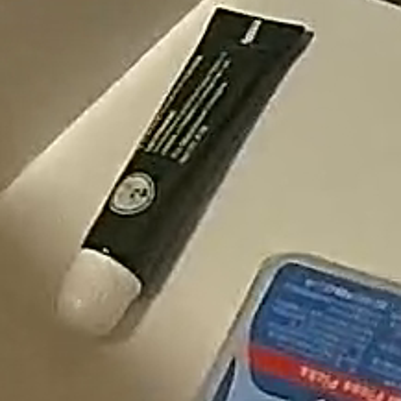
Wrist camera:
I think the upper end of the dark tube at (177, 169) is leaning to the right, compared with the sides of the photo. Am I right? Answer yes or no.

Yes.

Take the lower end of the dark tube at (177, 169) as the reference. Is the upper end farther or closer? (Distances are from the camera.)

Farther.

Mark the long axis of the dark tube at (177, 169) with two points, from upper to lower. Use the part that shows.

(274, 7) and (87, 335)

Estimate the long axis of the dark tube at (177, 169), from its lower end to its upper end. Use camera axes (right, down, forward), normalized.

[0.45, -0.79, 0.42]

